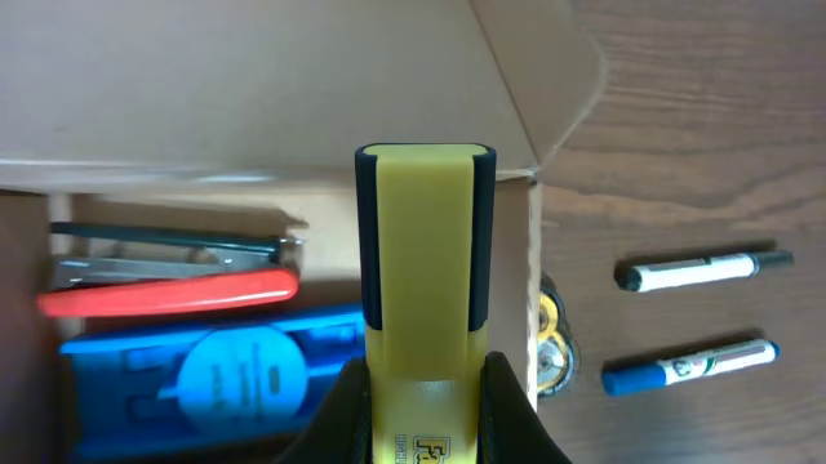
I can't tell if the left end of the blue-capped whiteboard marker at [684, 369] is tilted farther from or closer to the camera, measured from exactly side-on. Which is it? Closer.
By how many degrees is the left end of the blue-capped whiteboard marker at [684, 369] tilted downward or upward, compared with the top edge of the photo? Down by 12 degrees.
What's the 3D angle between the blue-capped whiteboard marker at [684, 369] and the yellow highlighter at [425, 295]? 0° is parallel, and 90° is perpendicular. 90 degrees.
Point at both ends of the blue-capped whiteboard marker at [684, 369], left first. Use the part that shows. [603, 387] and [779, 348]
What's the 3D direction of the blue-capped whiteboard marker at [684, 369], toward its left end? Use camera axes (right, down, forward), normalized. x=-0.97, y=0.10, z=-0.23
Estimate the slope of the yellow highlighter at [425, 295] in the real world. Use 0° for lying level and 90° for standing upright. 7 degrees.
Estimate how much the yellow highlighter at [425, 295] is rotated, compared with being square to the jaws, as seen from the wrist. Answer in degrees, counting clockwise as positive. -3
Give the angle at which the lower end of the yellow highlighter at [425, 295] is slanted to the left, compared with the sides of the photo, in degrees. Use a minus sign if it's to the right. -2
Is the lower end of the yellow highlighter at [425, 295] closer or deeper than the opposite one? Deeper.
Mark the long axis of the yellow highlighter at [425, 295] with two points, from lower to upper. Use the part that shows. [431, 463] and [419, 144]
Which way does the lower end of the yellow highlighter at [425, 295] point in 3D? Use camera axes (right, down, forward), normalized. x=0.04, y=0.98, z=0.21
